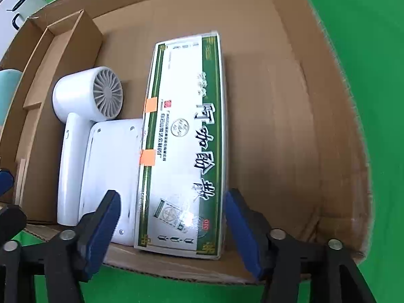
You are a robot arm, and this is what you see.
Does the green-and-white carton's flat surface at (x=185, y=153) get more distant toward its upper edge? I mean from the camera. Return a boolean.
true
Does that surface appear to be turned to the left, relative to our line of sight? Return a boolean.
true
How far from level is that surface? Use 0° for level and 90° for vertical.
2 deg
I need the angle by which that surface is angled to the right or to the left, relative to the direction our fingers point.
22 deg to the left
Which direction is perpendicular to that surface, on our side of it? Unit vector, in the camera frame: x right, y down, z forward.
[-0.18, -0.26, -0.95]
